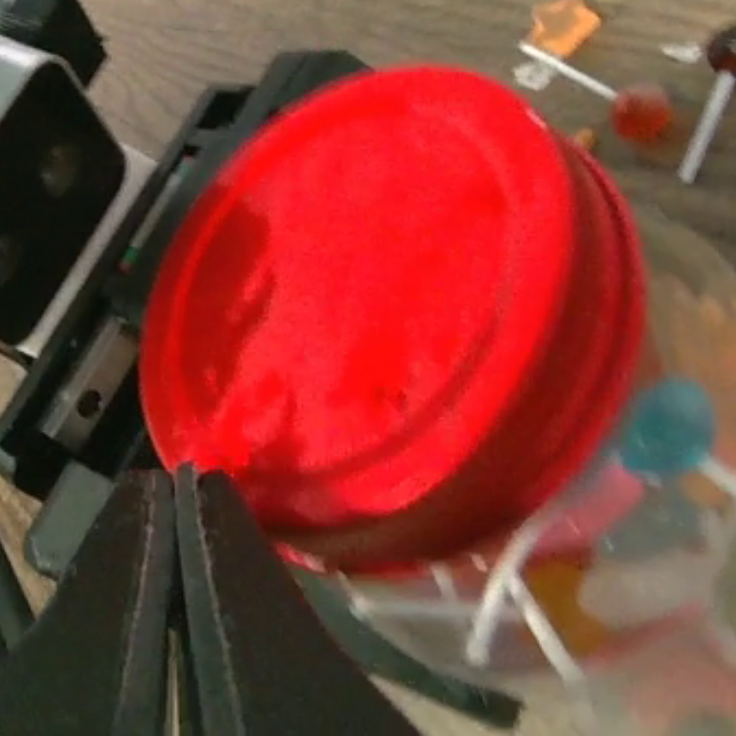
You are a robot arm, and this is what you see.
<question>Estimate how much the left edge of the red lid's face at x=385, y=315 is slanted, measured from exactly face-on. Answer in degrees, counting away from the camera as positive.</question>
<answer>34</answer>
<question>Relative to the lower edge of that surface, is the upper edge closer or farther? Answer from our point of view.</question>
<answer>farther</answer>
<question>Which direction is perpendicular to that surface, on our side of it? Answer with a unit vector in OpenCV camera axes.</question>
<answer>x=-0.53, y=-0.33, z=-0.78</answer>
